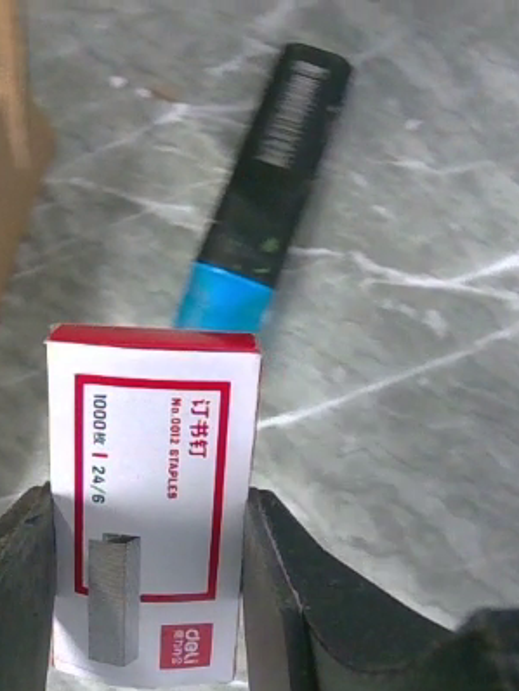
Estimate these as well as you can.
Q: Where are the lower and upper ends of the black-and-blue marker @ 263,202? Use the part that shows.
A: 210,340 and 321,49
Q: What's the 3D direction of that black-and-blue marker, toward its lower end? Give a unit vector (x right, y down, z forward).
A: x=-0.36, y=0.93, z=-0.07
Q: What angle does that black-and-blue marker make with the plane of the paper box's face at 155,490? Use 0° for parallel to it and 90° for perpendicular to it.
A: 12°.
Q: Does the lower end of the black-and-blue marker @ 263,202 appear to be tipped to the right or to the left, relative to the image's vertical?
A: Left.
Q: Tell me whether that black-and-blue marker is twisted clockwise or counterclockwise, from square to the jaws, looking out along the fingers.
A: CW.
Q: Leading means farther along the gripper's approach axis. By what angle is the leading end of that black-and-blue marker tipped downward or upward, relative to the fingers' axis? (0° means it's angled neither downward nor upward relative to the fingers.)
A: Up by 43°.
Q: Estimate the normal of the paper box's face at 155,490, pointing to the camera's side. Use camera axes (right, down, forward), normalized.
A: x=0.10, y=0.20, z=-0.97
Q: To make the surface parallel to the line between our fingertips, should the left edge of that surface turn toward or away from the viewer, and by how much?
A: Turn it away from the viewer by 1°.
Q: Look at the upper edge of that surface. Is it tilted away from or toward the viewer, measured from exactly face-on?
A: Toward.
